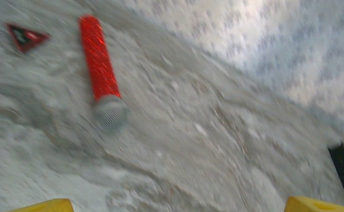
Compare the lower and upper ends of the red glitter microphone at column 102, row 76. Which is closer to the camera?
Lower
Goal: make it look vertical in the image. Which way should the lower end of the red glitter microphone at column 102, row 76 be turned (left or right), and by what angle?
Turn it 13 deg left
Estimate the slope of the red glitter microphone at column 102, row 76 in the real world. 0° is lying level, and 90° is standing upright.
3 deg
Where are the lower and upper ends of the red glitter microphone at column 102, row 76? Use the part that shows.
column 114, row 129 and column 88, row 14
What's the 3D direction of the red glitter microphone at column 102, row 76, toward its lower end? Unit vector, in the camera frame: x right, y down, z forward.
[0.31, 0.80, -0.51]
